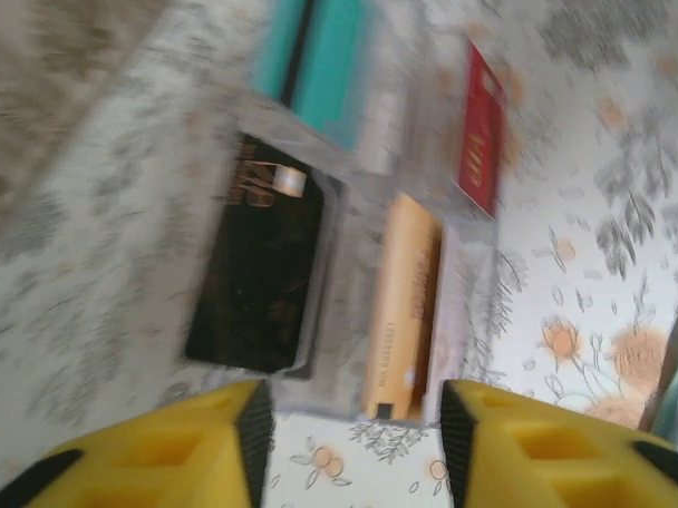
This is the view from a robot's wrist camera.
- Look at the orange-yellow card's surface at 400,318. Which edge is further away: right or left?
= The right edge.
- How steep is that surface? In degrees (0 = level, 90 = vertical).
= 58 degrees.
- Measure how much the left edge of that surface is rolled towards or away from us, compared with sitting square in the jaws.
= Towards us by 48 degrees.
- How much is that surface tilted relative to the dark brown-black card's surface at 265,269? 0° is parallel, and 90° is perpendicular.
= 14 degrees.
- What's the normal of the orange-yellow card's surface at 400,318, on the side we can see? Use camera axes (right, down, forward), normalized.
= x=0.72, y=-0.04, z=-0.70
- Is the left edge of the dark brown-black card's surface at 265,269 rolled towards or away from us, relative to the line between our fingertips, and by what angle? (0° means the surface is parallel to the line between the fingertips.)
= Towards us by 34 degrees.
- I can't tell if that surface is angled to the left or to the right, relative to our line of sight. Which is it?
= To the right.
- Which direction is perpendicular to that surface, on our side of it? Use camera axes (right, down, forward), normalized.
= x=0.53, y=-0.13, z=-0.84
